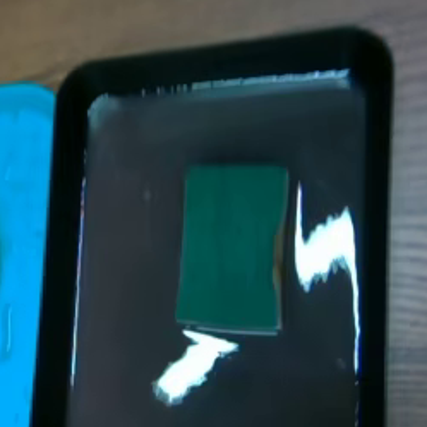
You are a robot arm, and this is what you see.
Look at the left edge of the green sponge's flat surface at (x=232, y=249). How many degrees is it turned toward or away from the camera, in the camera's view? Away by 5 deg.
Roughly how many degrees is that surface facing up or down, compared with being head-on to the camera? Up by 8 deg.
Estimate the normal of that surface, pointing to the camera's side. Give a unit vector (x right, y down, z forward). x=-0.12, y=-0.19, z=-0.97
